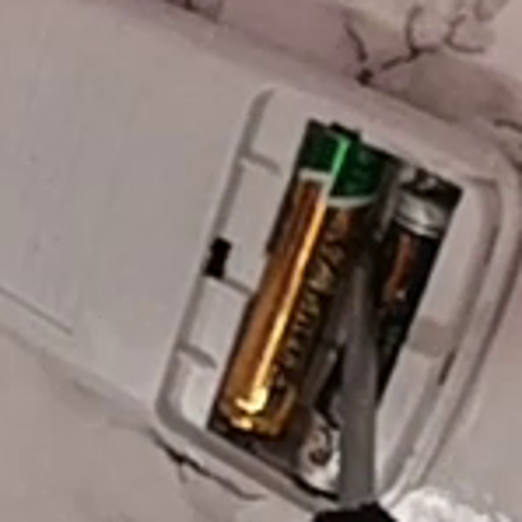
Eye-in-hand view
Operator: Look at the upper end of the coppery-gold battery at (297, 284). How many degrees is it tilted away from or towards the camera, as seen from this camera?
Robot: 19° towards.
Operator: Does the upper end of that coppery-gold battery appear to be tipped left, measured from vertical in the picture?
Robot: No.
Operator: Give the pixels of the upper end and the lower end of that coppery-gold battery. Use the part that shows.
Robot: (352, 133) and (242, 435)
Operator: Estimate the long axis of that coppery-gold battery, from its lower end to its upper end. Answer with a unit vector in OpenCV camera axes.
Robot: x=0.31, y=-0.90, z=-0.32
